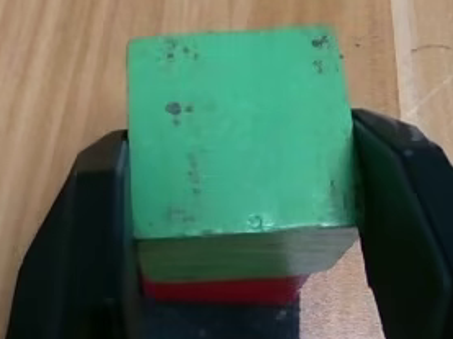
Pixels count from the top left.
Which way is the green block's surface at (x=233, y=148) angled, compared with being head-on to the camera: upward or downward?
Upward
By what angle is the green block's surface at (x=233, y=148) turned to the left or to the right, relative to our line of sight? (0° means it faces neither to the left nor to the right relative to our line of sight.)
To the right by 3 deg
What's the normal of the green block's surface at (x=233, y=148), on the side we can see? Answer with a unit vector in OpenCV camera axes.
[0.05, -0.36, -0.93]
